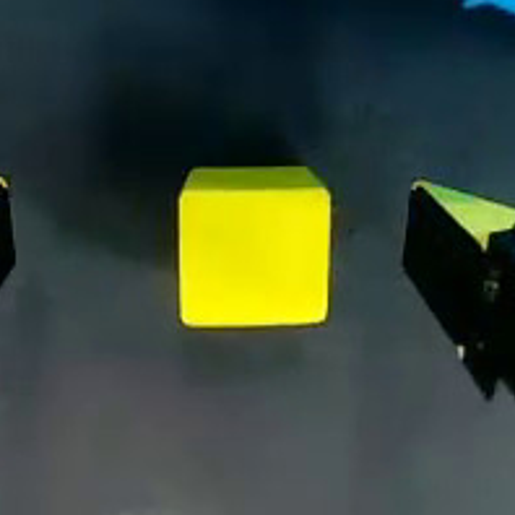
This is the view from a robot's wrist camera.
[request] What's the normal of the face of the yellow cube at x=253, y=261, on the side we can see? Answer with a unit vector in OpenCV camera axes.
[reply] [0.07, 0.32, -0.95]
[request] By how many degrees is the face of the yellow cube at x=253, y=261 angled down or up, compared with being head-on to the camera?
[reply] down by 19°
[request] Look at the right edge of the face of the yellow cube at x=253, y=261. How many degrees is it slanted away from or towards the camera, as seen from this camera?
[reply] away from the camera by 4°
